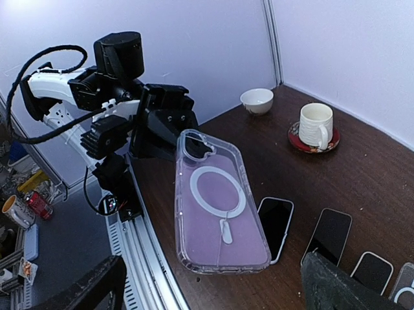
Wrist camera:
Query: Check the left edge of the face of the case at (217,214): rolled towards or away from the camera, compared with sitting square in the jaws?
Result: Towards
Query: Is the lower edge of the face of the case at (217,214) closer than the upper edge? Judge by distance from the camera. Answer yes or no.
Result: Yes
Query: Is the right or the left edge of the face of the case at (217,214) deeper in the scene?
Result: Right
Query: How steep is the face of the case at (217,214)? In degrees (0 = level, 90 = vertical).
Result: 39°
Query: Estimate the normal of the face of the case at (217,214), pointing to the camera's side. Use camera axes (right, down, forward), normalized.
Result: (0.41, -0.71, -0.56)
